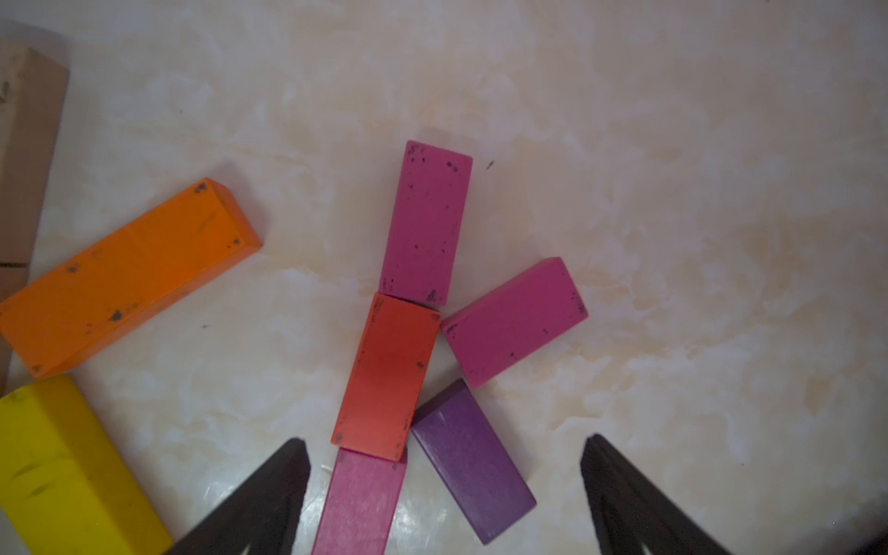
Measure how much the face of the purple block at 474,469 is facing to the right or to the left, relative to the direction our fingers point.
to the right by 6 deg
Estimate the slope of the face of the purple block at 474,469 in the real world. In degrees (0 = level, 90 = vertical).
3 deg
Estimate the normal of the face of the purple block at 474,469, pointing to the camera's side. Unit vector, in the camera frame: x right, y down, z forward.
x=0.10, y=-0.02, z=-1.00
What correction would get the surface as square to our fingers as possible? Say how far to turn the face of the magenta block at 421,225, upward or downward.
turn it downward by 25 deg
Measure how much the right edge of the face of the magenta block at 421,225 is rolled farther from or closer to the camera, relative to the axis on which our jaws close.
farther from the camera by 8 deg
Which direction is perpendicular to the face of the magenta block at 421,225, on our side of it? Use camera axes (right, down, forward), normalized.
x=0.14, y=0.03, z=-0.99
